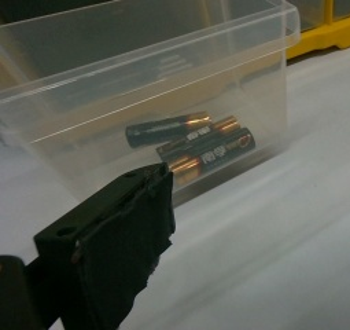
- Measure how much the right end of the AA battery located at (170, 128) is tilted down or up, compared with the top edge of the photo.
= 15 degrees up.
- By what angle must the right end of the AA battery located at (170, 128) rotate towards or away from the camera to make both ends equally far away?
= Turn it 13 degrees towards the camera.
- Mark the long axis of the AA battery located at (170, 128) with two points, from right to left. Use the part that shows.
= (210, 118) and (127, 139)
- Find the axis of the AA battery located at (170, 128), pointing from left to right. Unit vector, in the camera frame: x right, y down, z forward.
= [0.93, -0.32, 0.19]
